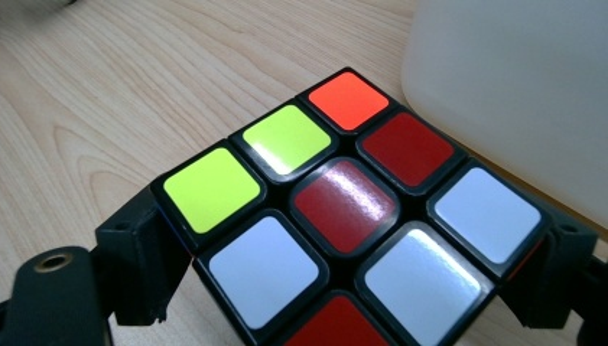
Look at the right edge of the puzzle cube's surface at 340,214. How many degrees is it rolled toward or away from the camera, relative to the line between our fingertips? Toward by 1°.
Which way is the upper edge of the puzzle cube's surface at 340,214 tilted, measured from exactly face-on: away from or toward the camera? Away.
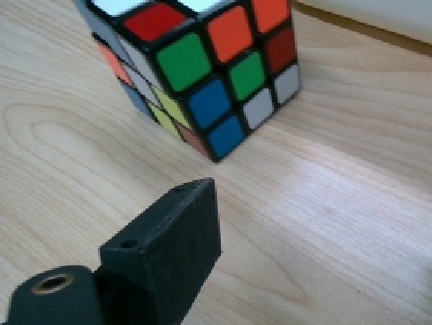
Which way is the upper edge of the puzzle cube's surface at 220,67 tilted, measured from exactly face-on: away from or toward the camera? Toward.
